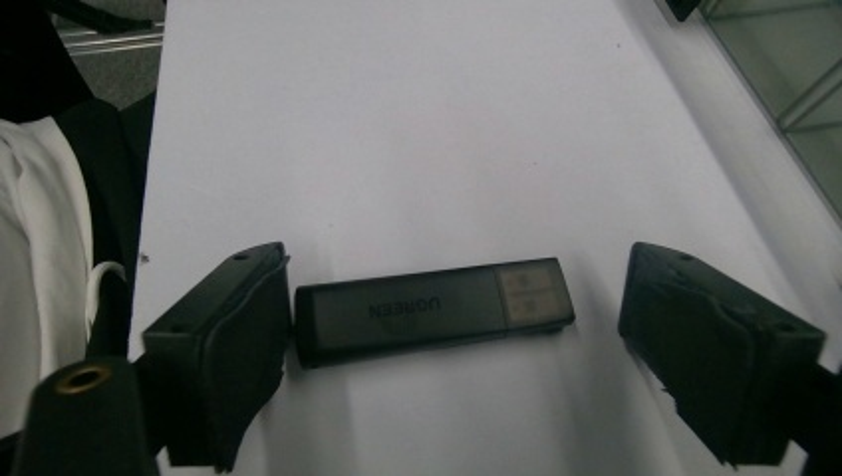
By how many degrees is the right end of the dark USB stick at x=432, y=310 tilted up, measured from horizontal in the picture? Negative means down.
9
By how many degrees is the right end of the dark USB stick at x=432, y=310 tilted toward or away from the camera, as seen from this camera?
6 degrees away from the camera
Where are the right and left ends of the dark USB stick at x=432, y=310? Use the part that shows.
x=569, y=288 and x=295, y=330
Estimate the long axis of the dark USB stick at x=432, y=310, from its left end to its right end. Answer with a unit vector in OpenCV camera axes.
[0.99, -0.14, 0.09]
